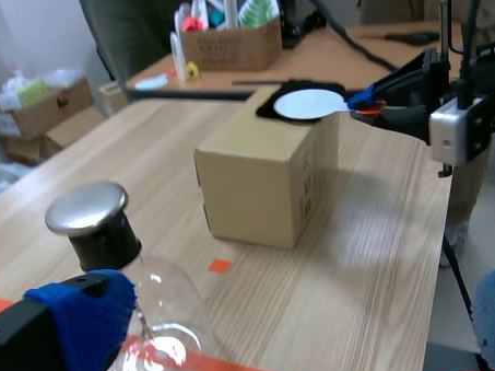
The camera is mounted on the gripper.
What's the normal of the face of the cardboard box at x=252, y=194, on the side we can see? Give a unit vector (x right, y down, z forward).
x=-0.40, y=0.49, z=-0.77
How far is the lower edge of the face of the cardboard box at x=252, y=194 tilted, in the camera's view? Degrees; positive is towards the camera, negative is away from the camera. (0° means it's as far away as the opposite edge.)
-34
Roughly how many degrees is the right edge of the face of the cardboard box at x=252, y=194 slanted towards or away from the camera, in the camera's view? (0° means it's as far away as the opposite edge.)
27 deg towards
